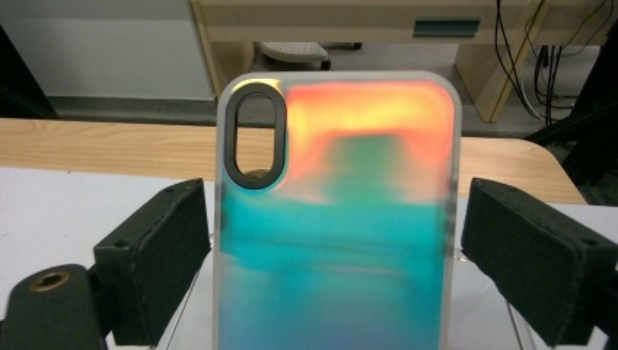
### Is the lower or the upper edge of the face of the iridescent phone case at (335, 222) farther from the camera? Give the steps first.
Normal (right, down, forward): (-0.03, 0.17, -0.98)
Result: the lower edge

